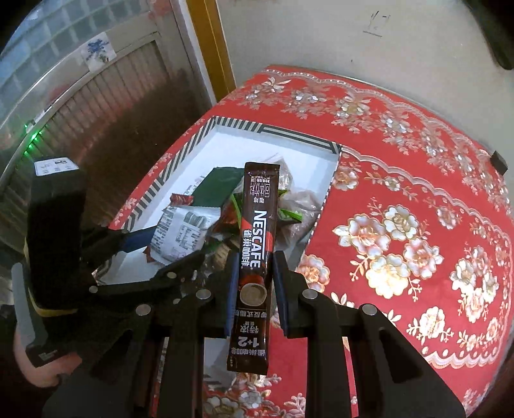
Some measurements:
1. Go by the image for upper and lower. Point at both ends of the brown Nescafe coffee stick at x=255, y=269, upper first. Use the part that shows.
x=262, y=162 and x=246, y=374
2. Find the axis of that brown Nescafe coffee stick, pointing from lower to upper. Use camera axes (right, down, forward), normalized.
[0.07, -0.93, 0.37]
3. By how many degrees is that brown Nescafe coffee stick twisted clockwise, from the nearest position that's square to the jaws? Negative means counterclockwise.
5
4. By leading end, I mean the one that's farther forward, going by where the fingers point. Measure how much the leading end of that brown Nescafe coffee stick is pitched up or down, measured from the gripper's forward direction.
Up by 54 degrees.
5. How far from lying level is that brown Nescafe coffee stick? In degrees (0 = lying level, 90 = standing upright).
7 degrees.
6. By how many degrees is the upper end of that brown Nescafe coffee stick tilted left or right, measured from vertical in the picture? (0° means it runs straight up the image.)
Right by 4 degrees.
